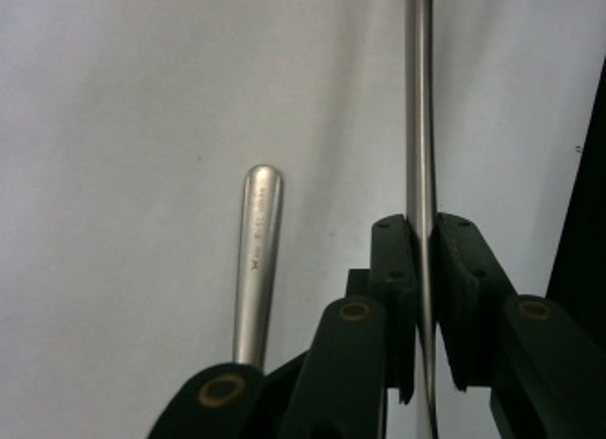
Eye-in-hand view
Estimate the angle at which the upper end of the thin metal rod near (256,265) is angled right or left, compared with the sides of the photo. 4 degrees right.
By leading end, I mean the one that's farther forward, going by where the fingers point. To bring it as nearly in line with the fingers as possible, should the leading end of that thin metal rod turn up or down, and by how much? Turn it 67 degrees down.
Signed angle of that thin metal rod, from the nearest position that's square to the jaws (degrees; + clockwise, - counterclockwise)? 3
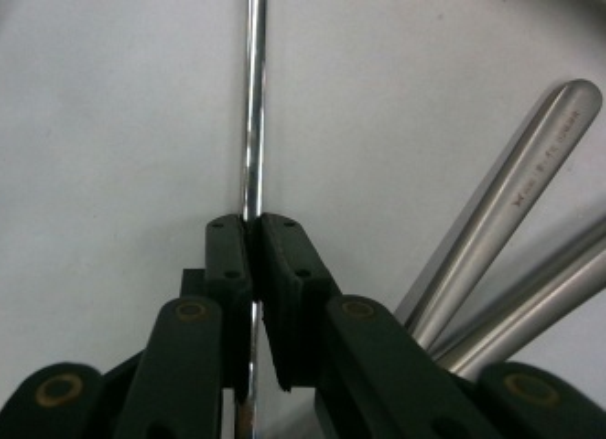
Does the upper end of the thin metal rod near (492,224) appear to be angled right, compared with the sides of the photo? Yes.
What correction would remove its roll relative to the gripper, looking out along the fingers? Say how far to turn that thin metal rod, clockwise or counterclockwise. Turn it 31 degrees counterclockwise.
